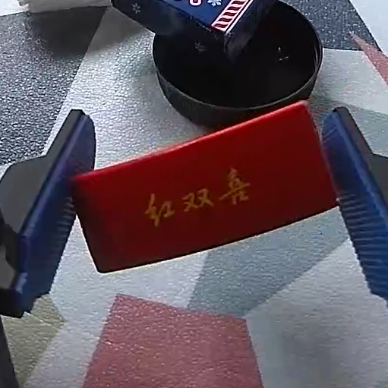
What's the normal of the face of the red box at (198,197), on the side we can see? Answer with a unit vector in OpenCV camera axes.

x=-0.16, y=0.24, z=-0.96

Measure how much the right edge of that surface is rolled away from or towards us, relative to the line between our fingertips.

7° towards us

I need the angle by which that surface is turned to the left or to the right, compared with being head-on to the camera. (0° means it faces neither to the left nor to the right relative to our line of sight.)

9° to the left

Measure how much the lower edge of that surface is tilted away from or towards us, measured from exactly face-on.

15° away from us

